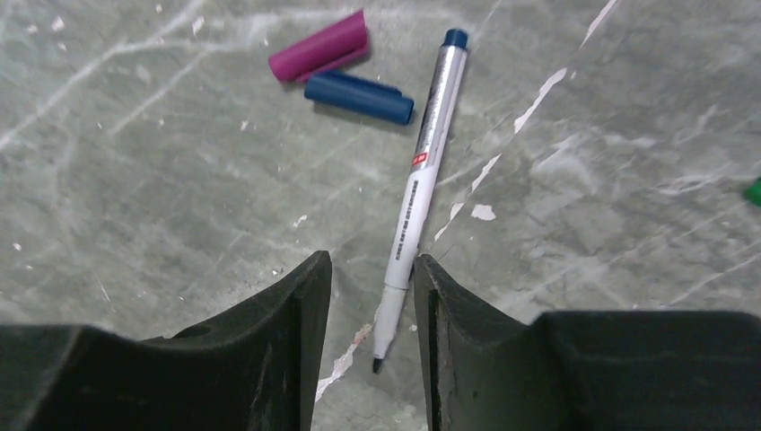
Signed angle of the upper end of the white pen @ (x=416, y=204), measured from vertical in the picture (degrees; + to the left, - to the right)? -14
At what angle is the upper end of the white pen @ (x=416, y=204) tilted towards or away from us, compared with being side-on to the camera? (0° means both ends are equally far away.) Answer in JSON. {"direction": "towards", "degrees": 2}
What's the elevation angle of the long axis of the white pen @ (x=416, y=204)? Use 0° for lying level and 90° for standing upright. 2°.
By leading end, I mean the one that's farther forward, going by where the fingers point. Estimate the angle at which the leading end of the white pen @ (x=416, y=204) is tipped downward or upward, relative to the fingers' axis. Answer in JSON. {"direction": "up", "degrees": 44}
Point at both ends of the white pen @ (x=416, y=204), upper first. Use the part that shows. (x=458, y=29) and (x=374, y=372)
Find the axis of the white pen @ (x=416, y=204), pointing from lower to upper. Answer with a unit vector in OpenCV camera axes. (0.23, -0.97, -0.07)
